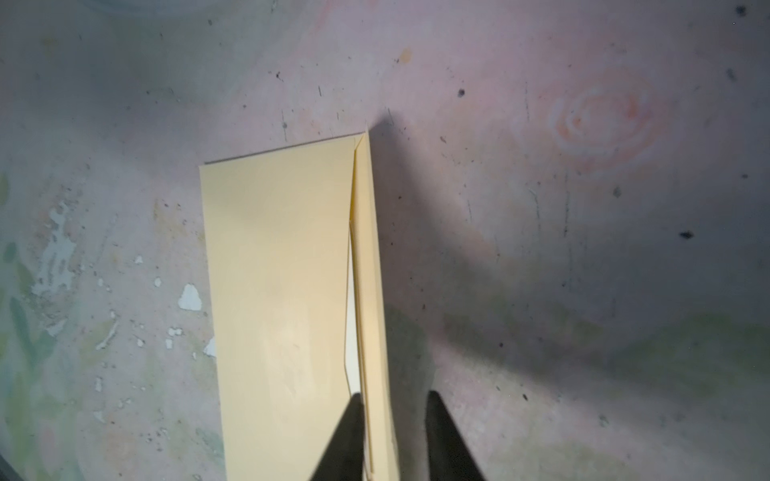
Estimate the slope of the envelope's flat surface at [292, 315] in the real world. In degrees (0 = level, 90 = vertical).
2°
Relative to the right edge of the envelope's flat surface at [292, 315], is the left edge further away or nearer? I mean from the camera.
further away
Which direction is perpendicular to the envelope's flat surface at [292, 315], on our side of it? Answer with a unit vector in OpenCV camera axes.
x=-0.35, y=0.01, z=-0.94
